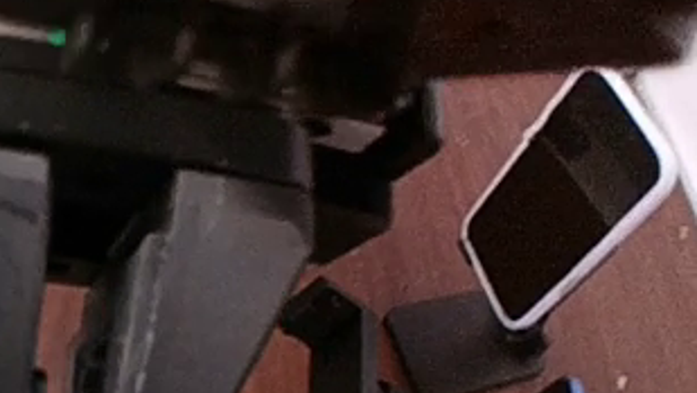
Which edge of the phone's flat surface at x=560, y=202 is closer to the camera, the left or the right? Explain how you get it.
Normal (right, down, forward): [-0.83, 0.05, -0.56]
Result: right

